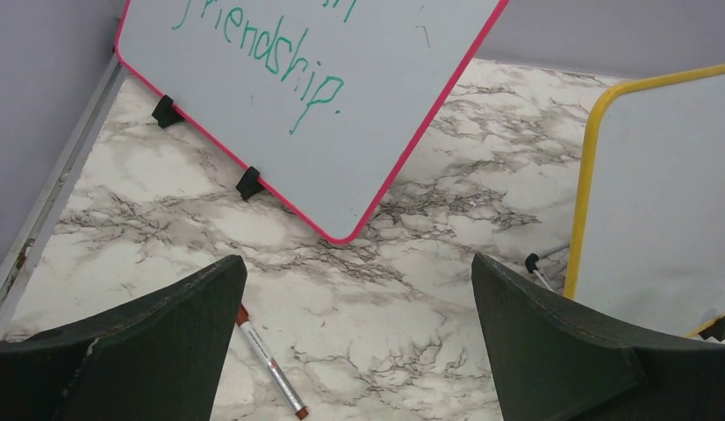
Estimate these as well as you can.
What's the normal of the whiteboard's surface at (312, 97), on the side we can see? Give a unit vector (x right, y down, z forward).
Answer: (-0.44, 0.11, -0.89)
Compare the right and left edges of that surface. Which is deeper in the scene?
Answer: left
